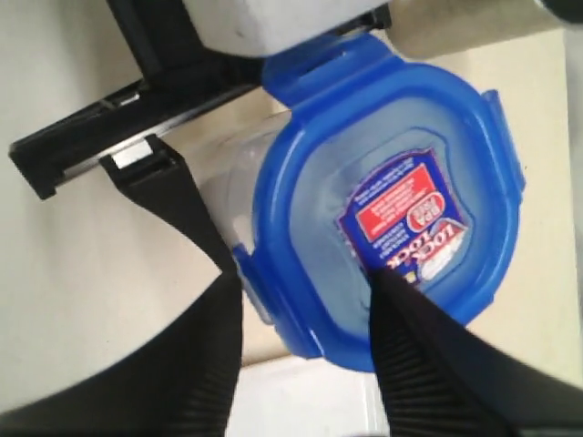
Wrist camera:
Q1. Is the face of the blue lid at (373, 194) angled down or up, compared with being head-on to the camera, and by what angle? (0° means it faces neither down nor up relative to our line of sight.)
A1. down by 9°

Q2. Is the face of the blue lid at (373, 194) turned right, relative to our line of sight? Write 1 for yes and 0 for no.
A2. 1

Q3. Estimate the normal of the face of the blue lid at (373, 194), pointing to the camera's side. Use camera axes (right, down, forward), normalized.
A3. [0.40, 0.17, -0.90]

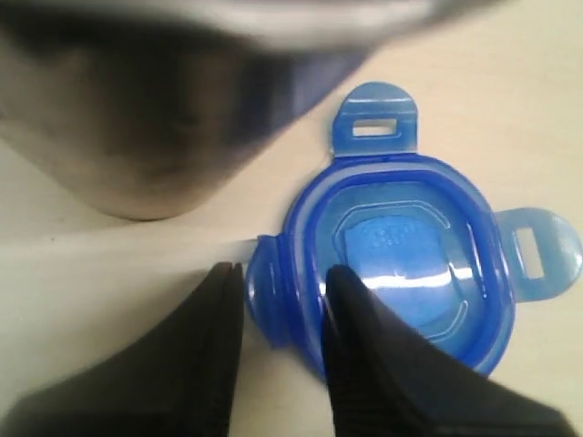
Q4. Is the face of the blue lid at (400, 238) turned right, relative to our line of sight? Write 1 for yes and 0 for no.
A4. 1

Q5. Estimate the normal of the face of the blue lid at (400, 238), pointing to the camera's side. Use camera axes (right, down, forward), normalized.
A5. [0.30, -0.22, -0.93]

